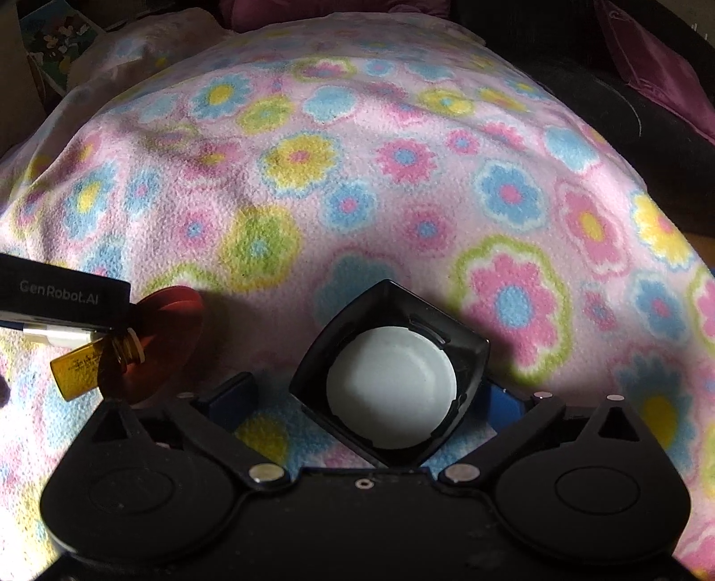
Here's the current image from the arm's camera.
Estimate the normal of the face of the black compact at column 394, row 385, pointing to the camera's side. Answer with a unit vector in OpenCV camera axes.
x=-0.12, y=-0.55, z=-0.83
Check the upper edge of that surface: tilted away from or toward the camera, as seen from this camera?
away
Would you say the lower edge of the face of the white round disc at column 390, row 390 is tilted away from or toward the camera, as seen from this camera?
toward
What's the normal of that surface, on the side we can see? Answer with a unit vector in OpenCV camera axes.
x=-0.13, y=-0.54, z=-0.83
